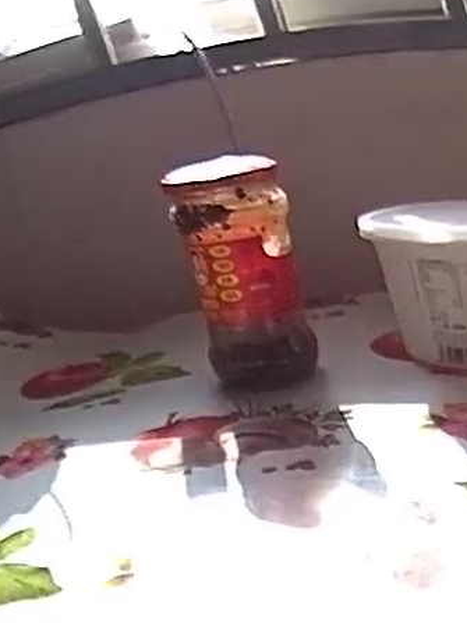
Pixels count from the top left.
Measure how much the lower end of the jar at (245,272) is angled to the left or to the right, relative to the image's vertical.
13 degrees right

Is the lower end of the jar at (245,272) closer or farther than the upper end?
farther

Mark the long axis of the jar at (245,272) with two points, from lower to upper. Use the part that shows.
(270,389) and (216,157)

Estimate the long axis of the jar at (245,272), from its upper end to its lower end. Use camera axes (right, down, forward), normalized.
(0.19, 0.95, 0.25)

